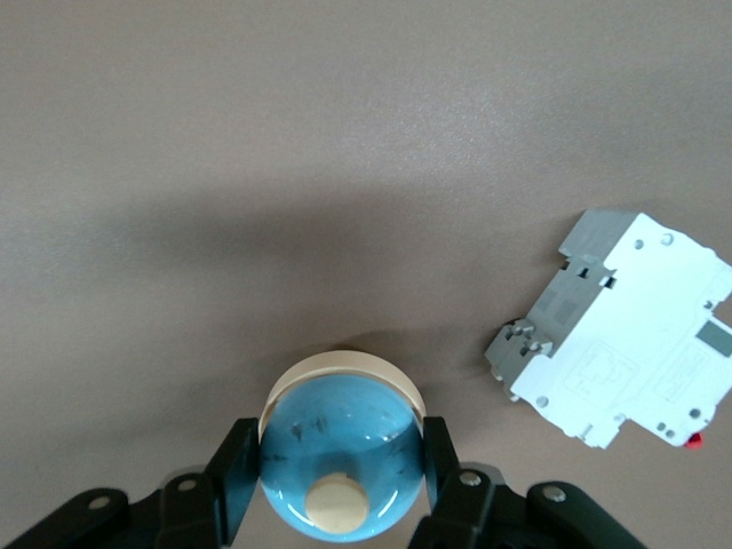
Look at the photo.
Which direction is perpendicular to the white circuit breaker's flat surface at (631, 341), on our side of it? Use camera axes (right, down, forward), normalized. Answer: [0.00, 0.19, -0.98]
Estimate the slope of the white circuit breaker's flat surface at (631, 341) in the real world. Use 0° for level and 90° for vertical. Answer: 1 degree.
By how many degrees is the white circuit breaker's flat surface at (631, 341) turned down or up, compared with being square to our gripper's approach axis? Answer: Down by 4 degrees.
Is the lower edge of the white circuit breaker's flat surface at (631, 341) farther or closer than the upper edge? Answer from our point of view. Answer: Farther.
